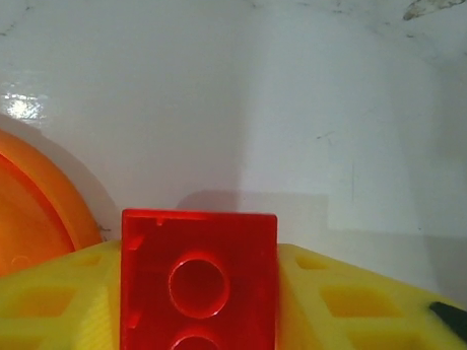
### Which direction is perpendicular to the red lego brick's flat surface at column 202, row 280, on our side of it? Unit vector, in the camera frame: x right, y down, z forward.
[0.06, 0.14, -0.99]

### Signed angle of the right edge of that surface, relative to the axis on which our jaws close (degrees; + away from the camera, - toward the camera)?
-1

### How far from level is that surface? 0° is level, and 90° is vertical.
5 degrees

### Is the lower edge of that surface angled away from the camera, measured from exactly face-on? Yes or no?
Yes

